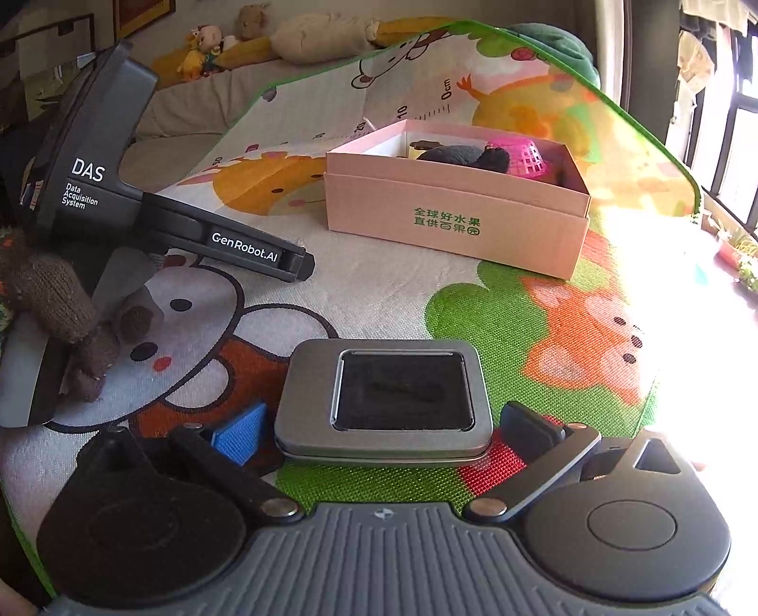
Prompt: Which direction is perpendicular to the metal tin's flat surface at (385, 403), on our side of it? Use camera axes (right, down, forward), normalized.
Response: x=0.01, y=-0.78, z=-0.62

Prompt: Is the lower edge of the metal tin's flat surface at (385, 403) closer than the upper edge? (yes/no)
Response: yes

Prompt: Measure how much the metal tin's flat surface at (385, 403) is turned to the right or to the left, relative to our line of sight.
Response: 2 degrees to the right

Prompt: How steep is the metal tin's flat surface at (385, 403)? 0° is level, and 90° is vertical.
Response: 1 degree

